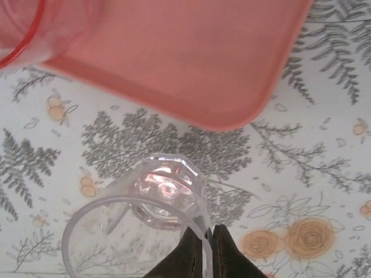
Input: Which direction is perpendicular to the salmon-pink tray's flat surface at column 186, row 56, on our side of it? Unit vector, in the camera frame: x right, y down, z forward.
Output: x=-0.09, y=0.24, z=-0.97
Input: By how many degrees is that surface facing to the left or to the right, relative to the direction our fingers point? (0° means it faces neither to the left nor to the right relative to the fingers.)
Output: 0 degrees
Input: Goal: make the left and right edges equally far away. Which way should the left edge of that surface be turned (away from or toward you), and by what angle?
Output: turn it 5 degrees toward me
